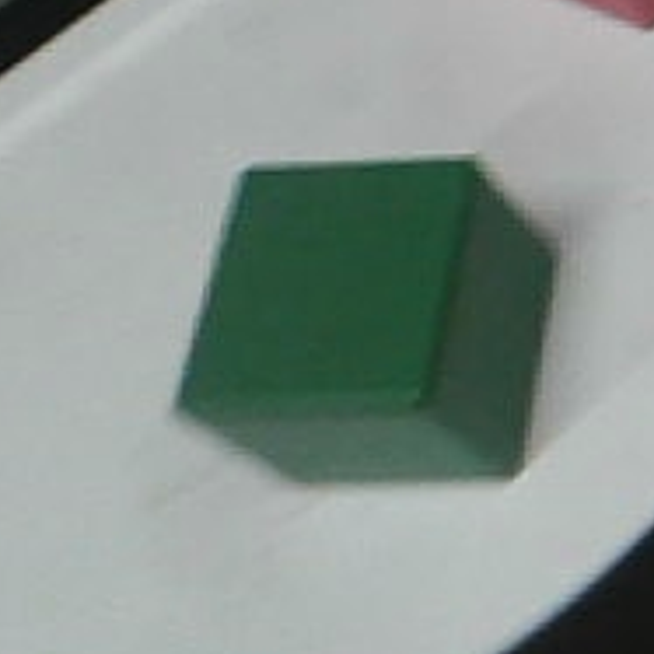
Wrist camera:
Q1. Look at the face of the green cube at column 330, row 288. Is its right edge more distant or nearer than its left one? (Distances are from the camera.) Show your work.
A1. Normal (right, down, forward): x=-0.45, y=-0.33, z=-0.83
Result: Nearer

